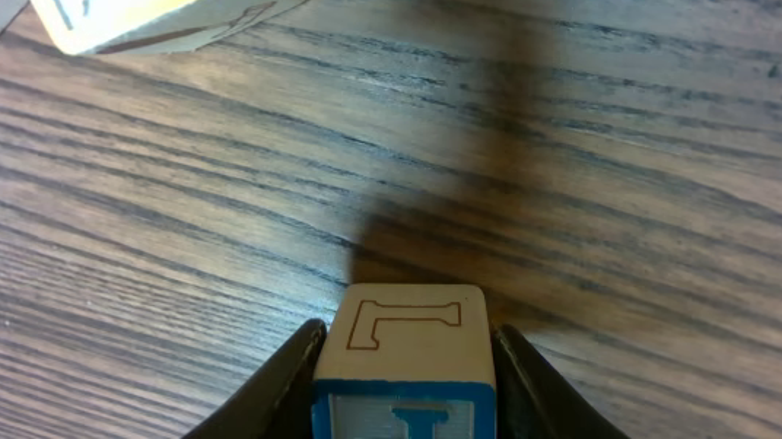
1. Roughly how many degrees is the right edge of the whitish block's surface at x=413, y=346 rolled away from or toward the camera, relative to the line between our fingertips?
1° toward.
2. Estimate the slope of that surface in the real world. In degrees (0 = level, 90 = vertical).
89°.
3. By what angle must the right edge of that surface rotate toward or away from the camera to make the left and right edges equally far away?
0°.
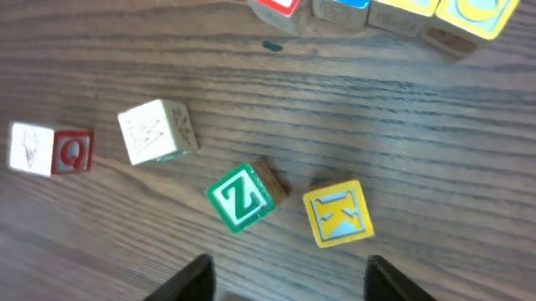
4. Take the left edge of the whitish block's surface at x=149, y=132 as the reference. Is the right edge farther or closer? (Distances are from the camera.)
Closer.
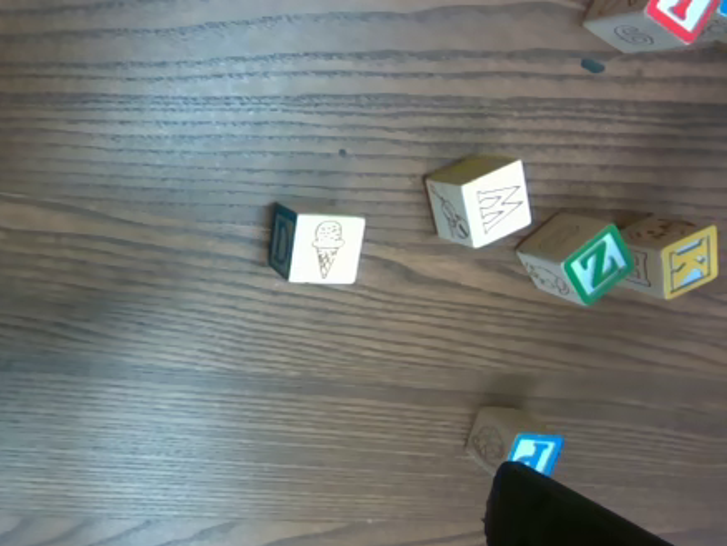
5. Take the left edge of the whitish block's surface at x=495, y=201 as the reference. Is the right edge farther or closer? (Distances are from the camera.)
Farther.
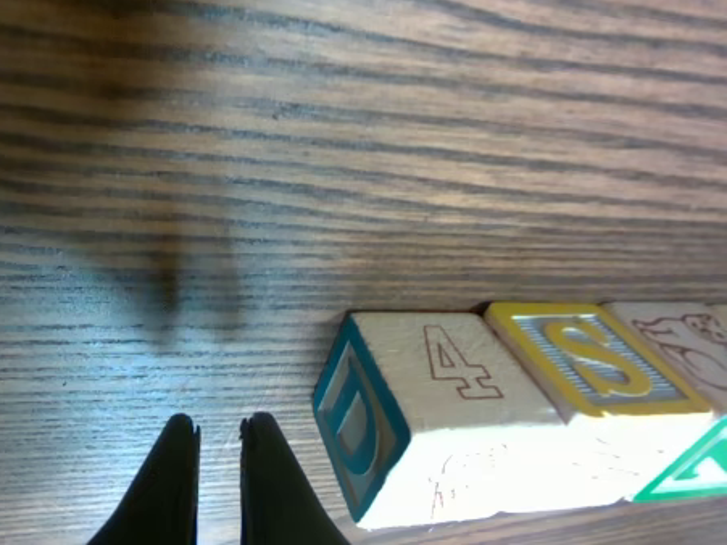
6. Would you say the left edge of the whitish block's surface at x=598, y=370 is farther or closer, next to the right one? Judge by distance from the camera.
Closer.
